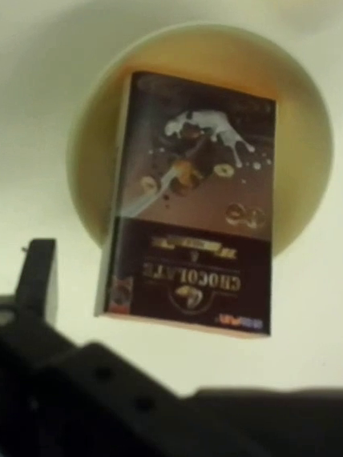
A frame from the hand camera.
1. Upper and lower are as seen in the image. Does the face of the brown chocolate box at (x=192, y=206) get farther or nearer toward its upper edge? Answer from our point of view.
Farther.
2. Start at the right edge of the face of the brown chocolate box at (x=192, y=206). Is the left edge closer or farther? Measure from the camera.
Closer.
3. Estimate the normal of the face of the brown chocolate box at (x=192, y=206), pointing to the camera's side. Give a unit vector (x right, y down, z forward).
[0.22, -0.12, -0.97]
